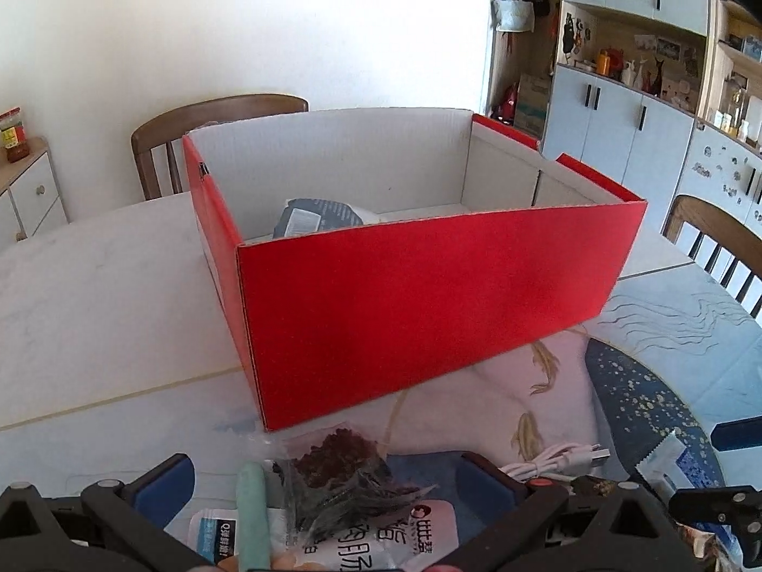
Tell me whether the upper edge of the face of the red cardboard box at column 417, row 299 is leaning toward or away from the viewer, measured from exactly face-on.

toward

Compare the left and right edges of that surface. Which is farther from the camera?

right

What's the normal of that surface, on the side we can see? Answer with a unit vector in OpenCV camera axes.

x=0.45, y=0.58, z=-0.67

